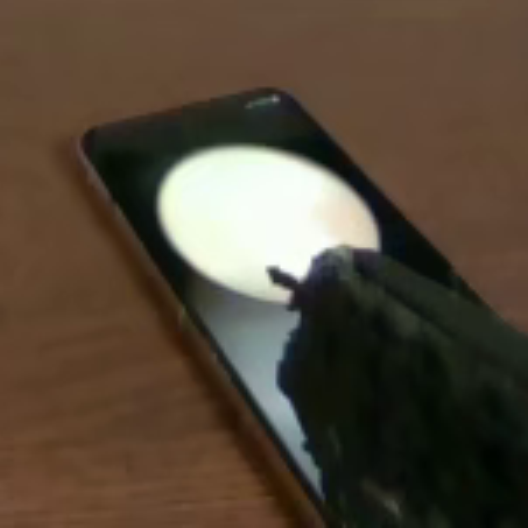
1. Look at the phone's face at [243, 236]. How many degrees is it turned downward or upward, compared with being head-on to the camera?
43 degrees up
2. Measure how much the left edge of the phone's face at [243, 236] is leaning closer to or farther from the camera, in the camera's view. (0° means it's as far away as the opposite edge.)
8 degrees closer
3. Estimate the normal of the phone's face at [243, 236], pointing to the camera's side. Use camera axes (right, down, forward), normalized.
x=0.12, y=-0.66, z=-0.74
